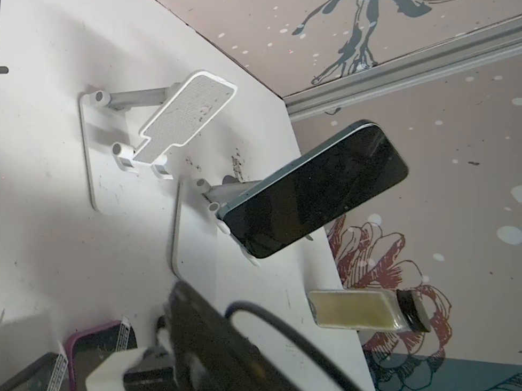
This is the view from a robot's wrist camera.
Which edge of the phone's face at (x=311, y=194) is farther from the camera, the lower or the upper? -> lower
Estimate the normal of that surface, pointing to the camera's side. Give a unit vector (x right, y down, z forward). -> [0.40, 0.58, -0.71]
